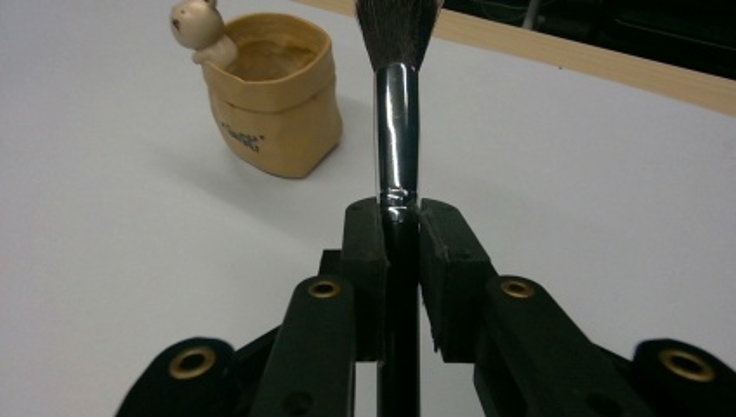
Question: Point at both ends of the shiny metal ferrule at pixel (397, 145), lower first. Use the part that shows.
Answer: (398, 221) and (397, 64)

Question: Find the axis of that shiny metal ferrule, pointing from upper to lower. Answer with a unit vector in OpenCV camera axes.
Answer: [0.00, 1.00, -0.07]

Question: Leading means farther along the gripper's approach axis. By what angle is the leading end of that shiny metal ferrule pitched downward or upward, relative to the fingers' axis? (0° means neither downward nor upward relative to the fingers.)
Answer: 68° up

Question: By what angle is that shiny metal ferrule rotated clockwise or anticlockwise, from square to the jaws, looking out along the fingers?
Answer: 0°

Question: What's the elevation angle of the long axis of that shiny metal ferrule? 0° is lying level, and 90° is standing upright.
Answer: 33°

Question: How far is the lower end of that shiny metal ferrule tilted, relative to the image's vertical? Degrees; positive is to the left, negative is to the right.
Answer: 0

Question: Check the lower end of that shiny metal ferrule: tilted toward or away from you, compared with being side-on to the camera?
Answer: toward

